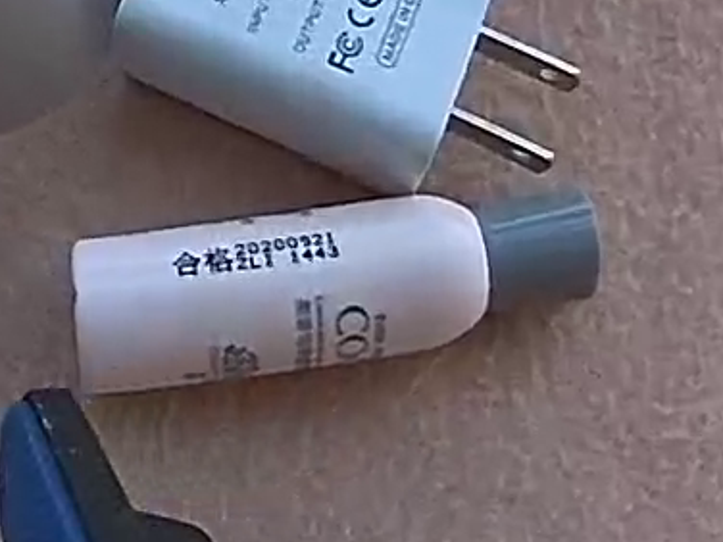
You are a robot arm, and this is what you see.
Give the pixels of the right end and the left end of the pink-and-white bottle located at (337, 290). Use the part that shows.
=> (597, 240) and (72, 330)
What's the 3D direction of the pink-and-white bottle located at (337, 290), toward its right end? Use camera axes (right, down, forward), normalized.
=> (0.96, -0.15, 0.24)
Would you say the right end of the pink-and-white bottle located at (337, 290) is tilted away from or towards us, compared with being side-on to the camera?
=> away
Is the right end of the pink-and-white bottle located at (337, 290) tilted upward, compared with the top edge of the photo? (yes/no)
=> yes
